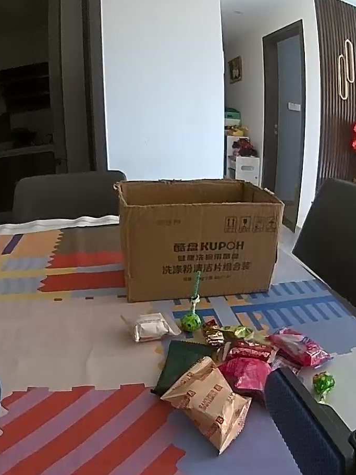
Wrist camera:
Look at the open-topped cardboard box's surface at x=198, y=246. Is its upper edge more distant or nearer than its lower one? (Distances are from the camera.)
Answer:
nearer
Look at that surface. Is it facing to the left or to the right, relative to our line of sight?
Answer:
right
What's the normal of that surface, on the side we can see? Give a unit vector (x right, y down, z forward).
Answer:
[0.18, 0.40, -0.90]
